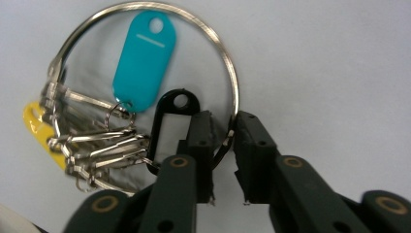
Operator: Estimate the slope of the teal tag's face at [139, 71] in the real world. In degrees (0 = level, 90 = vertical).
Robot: 4 degrees
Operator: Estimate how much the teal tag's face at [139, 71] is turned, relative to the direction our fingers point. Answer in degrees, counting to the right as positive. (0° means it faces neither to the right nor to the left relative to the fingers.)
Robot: -2
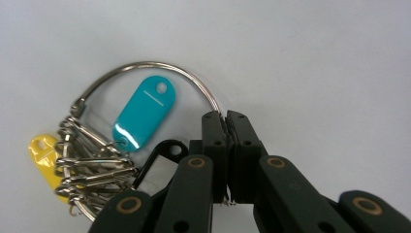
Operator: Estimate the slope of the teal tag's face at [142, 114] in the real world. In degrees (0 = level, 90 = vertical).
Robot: 8 degrees
